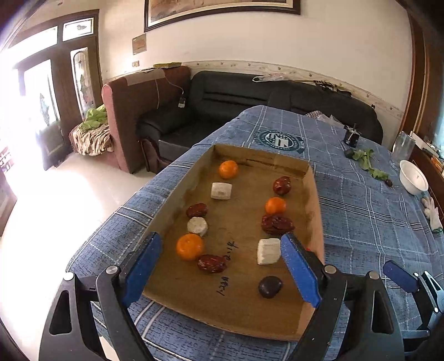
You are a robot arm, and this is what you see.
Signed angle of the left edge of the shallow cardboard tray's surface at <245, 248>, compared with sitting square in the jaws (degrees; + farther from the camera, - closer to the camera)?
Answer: -1
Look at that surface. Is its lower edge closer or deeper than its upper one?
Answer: closer
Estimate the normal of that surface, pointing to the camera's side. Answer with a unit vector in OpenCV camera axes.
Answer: (0.03, -0.77, -0.64)
